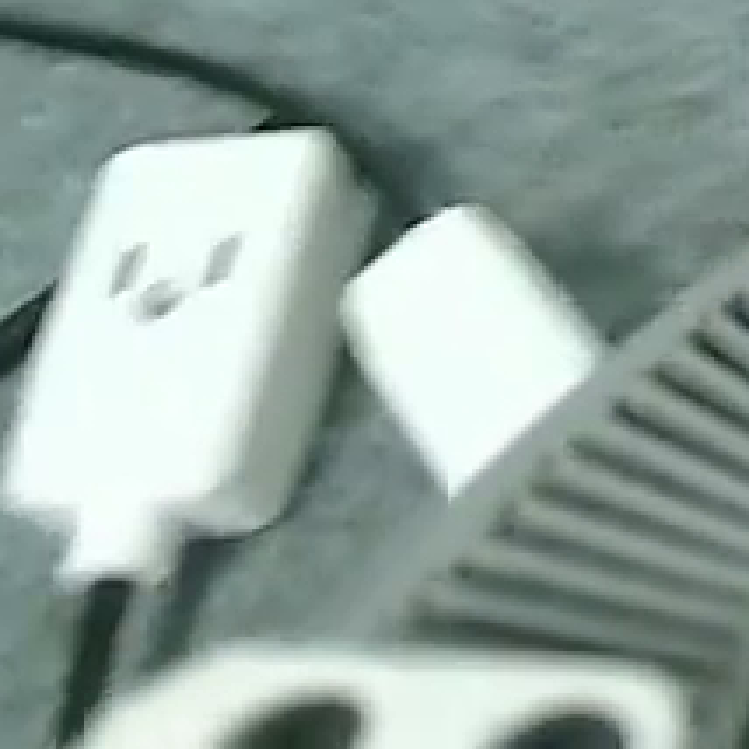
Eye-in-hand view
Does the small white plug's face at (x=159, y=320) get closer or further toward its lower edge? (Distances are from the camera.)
Closer
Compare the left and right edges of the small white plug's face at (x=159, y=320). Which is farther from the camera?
Left
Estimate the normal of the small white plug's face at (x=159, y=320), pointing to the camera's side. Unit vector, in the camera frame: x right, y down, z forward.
[-0.36, -0.39, -0.85]
